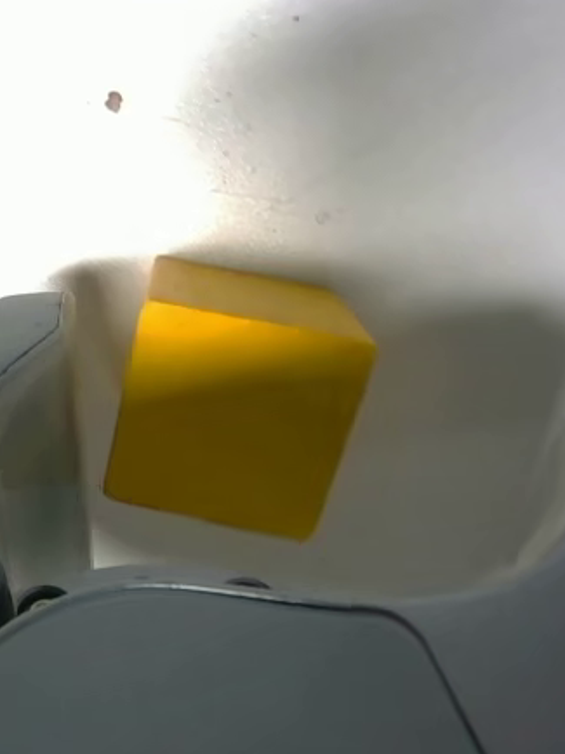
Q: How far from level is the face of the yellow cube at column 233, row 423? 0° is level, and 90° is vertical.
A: 6 degrees
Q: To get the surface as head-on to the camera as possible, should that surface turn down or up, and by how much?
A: turn it 19 degrees up
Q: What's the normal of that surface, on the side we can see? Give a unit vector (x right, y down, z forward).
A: [0.19, 0.26, -0.95]
